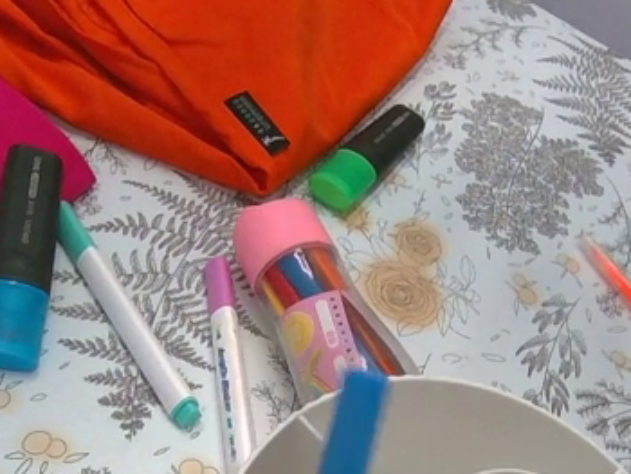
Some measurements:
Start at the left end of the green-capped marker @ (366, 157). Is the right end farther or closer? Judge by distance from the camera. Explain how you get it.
Ends: right (416, 110); left (319, 202)
Axis, left to right (right, down, forward): (0.49, -0.48, 0.73)
Result: Farther

